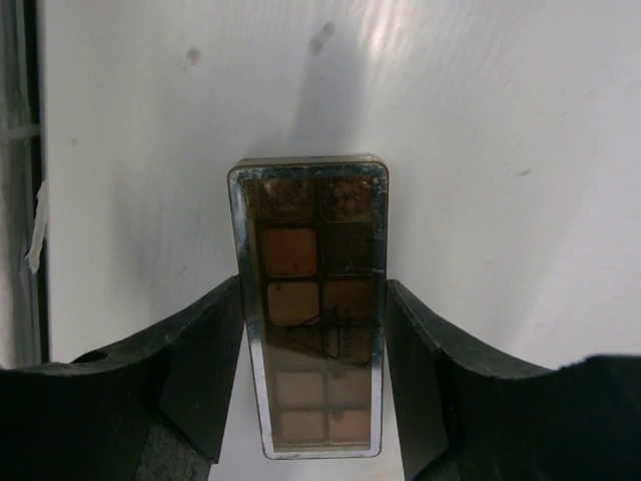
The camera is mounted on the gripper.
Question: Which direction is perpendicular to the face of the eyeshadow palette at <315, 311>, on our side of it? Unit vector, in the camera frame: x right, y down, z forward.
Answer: [-0.01, 0.35, -0.94]

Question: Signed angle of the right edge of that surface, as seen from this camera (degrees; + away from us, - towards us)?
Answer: -1

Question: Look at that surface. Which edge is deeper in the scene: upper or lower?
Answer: Lower

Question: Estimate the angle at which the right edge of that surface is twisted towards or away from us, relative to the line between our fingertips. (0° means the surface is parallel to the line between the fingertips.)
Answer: Away by 1°

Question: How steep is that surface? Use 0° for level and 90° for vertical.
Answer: 2°

